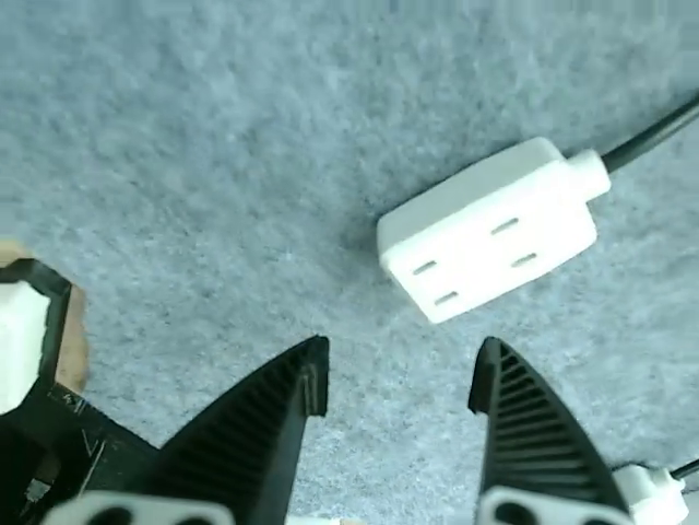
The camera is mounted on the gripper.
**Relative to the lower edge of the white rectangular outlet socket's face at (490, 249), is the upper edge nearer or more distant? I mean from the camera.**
nearer

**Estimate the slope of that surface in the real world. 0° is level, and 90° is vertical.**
2°

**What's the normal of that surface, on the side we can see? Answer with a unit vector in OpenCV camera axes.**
(-0.02, 0.60, -0.80)

